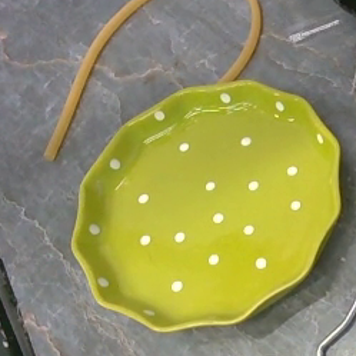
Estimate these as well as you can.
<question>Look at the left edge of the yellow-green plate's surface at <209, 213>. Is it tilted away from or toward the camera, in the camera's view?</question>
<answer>away from the camera</answer>
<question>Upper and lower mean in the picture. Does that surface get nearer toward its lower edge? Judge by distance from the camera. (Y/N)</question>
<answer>Y</answer>
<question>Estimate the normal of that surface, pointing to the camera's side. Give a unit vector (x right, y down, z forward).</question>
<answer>x=-0.47, y=-0.49, z=-0.73</answer>
